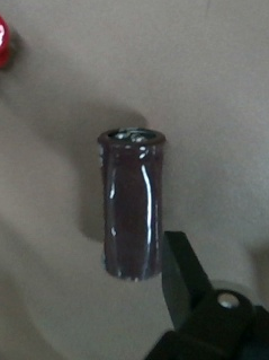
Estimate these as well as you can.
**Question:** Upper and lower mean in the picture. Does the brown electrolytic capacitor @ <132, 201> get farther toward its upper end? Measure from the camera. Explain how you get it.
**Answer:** Ends: upper <129, 128>; lower <134, 279>
Axis, lower to upper (right, down, forward): [-0.02, -0.95, -0.31]
Result: no

